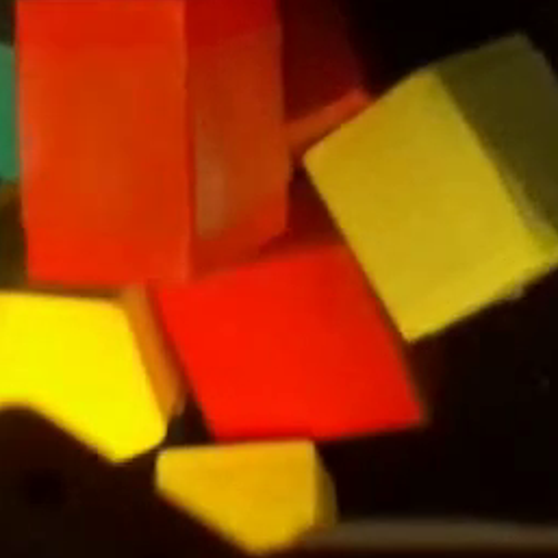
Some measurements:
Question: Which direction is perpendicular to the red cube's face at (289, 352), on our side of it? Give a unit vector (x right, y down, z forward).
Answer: (-0.08, 0.50, -0.86)

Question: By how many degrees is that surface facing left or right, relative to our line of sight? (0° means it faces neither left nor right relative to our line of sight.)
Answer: 5 degrees left.

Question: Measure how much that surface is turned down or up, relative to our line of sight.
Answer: 33 degrees down.

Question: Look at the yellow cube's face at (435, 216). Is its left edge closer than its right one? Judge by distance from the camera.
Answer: No.

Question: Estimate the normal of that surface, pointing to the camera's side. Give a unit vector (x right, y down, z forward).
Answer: (-0.44, 0.21, -0.87)

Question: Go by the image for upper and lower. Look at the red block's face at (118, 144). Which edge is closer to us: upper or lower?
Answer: The upper edge.

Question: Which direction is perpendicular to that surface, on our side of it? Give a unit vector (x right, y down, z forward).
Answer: (-0.01, 0.28, -0.96)

